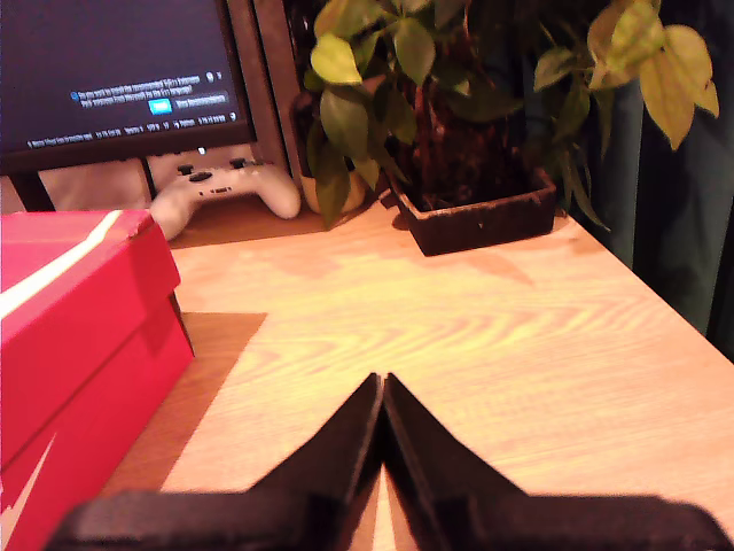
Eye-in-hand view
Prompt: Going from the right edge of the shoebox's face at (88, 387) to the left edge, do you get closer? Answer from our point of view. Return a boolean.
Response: true

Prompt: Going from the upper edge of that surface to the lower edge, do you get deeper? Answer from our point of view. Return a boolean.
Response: true

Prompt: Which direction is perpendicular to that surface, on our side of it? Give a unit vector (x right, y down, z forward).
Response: (0.98, 0.08, -0.20)

